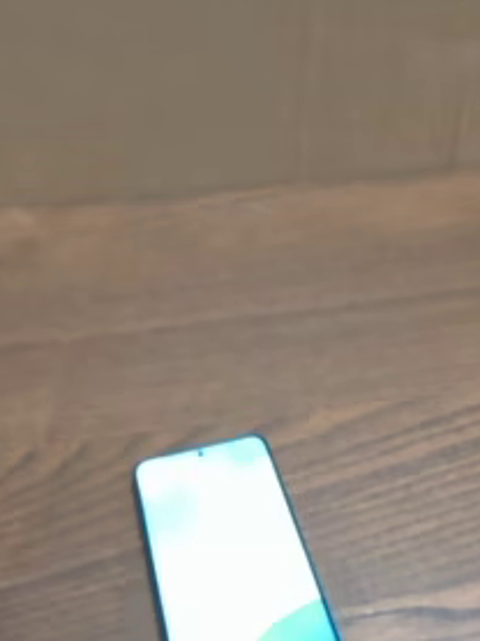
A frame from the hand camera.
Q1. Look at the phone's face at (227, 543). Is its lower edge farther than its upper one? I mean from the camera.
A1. No.

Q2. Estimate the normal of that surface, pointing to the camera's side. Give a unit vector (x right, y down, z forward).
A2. [-0.02, -0.73, -0.68]

